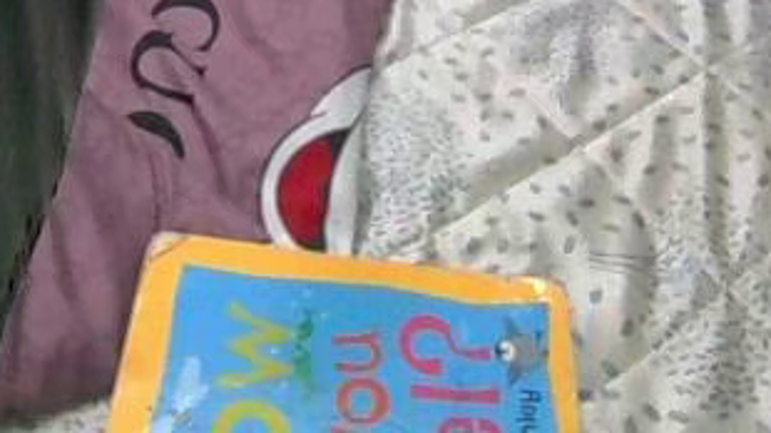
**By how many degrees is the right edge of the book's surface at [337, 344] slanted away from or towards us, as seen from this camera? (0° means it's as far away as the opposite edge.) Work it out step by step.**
Normal (right, down, forward): x=0.16, y=-0.49, z=-0.86
Result: 8° away

